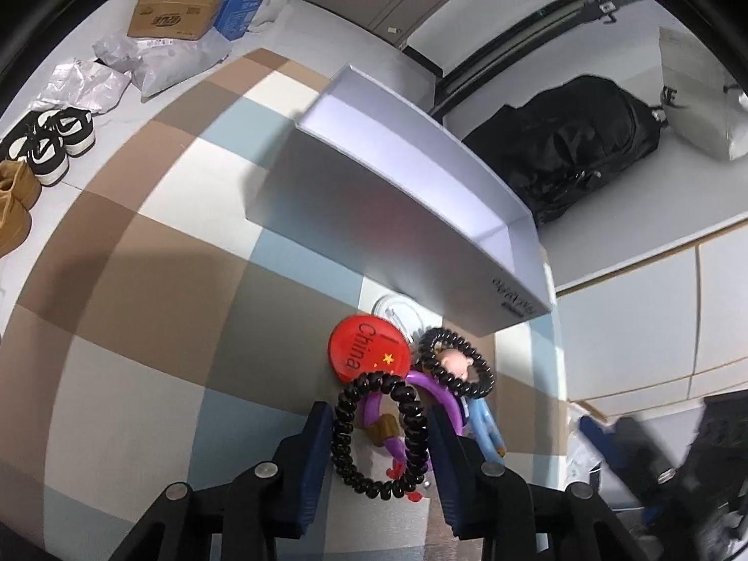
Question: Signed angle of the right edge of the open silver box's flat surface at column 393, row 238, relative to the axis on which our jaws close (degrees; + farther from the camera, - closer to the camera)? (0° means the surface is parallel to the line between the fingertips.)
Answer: -7

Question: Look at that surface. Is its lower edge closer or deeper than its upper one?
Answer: deeper

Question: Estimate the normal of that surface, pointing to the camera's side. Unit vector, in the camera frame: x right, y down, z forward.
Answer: (-0.13, 0.81, -0.57)

